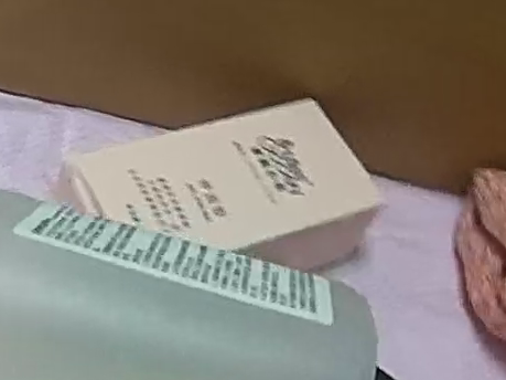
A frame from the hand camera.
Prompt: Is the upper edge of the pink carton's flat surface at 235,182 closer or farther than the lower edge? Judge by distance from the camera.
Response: farther

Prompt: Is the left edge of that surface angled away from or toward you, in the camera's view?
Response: toward

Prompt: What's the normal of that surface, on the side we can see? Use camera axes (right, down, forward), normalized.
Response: [0.34, -0.58, -0.74]

